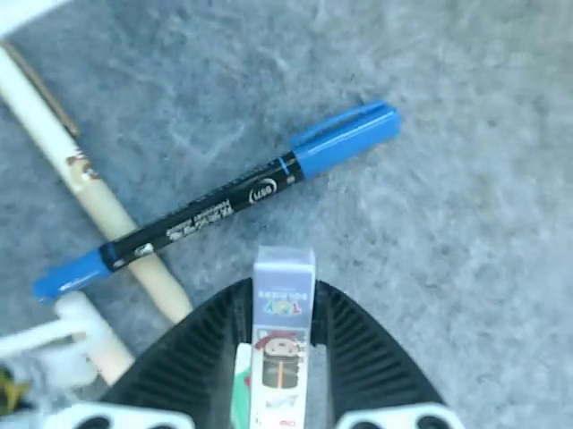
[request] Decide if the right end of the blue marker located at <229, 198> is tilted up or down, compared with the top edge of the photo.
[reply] Up.
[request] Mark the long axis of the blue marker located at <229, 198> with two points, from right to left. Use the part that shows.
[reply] <398, 111> and <36, 297>
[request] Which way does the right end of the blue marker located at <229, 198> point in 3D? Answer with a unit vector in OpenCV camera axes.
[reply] [0.89, -0.46, 0.00]
